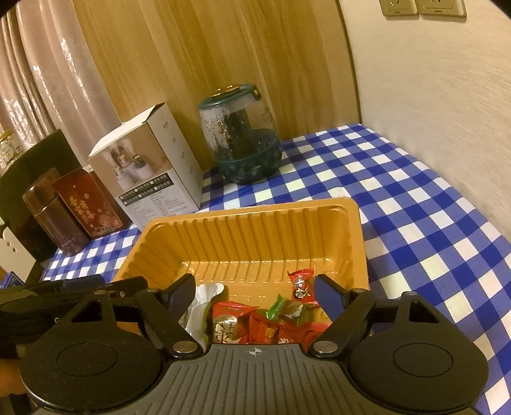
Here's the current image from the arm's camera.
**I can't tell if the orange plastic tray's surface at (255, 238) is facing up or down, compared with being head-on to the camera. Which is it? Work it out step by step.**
Normal (right, down, forward): (-0.27, 0.44, -0.86)
Result: down

